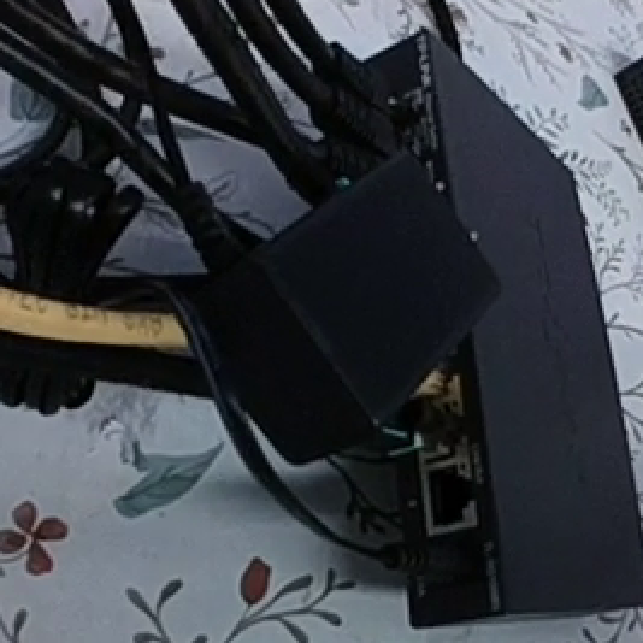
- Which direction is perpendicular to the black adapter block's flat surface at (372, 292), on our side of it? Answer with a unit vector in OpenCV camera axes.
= (0.58, -0.35, -0.73)
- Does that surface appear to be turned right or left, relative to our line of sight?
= Right.
